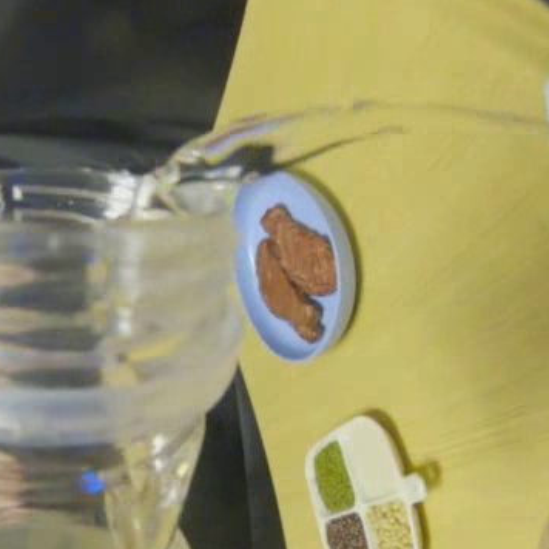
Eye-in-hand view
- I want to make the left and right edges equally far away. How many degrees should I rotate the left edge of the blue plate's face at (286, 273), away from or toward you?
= turn it 57 deg toward me
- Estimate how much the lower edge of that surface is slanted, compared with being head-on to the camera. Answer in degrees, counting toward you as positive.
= -7
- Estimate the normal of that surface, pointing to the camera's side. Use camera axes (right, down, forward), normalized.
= (-0.85, 0.07, -0.53)
